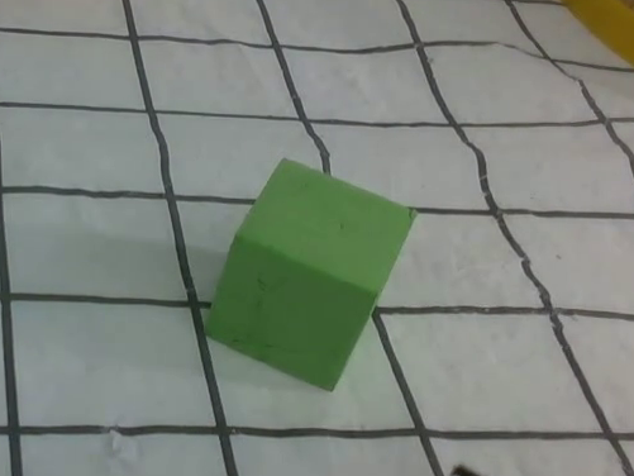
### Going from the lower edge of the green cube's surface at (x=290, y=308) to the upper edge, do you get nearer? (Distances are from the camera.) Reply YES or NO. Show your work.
Normal (right, down, forward): [-0.30, 0.54, -0.79]
Result: YES

